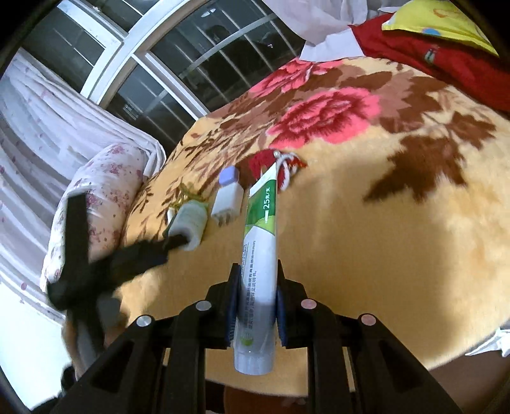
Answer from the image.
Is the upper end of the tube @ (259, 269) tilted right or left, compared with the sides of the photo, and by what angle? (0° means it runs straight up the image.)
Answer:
Right by 4°
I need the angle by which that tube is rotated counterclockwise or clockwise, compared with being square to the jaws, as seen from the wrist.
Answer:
Clockwise by 5°
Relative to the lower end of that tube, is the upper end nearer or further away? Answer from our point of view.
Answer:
Further away
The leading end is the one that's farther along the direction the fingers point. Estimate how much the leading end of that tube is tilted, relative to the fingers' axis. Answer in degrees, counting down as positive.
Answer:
-47
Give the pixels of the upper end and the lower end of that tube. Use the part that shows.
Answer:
(265, 163) and (251, 374)
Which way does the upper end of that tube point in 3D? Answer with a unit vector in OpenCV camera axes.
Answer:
x=0.07, y=-0.85, z=0.53
